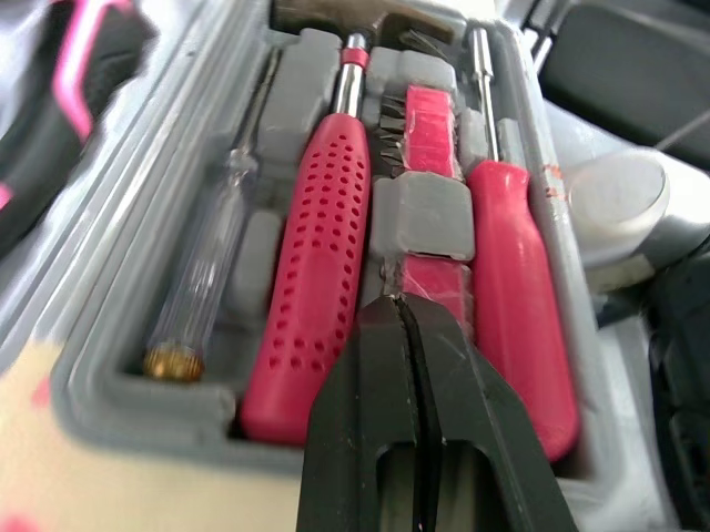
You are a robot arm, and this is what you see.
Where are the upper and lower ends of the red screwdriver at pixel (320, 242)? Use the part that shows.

(362, 35) and (281, 443)

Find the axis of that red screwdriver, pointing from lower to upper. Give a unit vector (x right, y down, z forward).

x=0.12, y=-0.83, z=0.54

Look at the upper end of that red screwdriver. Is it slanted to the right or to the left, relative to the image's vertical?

Right

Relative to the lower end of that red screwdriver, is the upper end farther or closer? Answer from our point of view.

Farther

